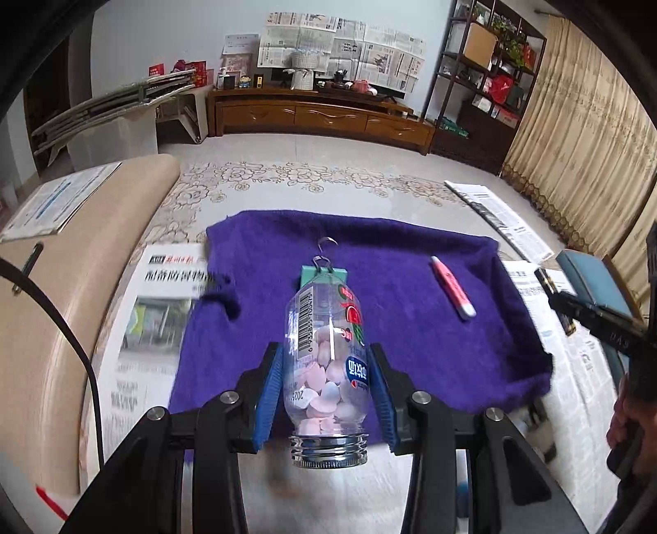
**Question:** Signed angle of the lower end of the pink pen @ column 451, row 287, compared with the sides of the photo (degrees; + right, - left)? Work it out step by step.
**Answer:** Ends: lower column 470, row 319; upper column 431, row 256
Result: 32

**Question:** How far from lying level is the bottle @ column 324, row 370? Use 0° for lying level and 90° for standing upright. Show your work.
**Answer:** Ends: upper column 324, row 271; lower column 323, row 468
Axis, lower to upper (right, down, forward): x=0.00, y=-0.86, z=0.52
Up: x=0.14, y=-0.69, z=-0.71
Result: 13 degrees

